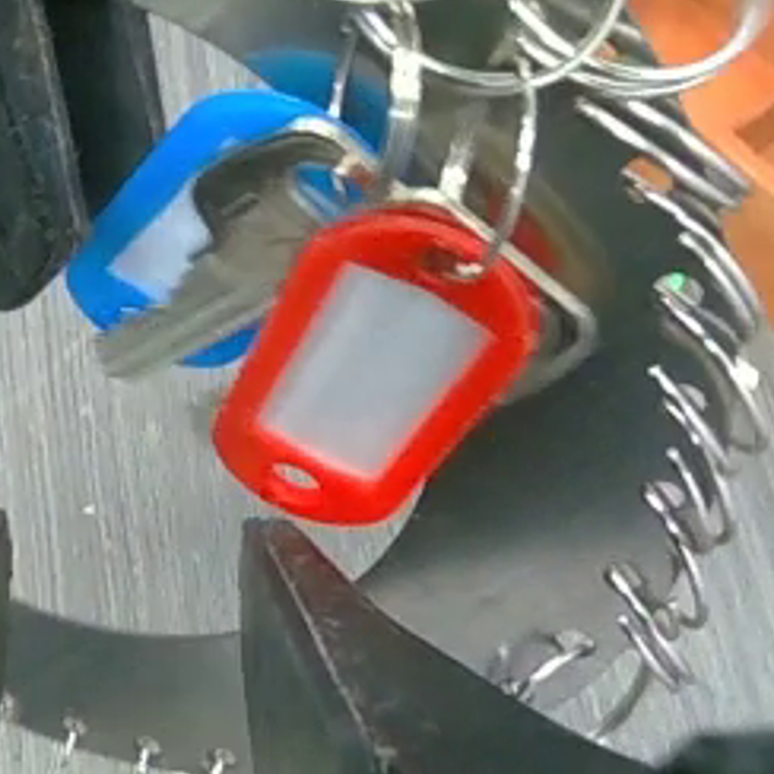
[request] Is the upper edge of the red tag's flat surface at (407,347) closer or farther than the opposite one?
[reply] Closer.
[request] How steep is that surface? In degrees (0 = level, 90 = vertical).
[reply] 56°.
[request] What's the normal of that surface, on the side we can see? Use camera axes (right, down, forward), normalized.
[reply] x=-0.13, y=0.42, z=-0.90
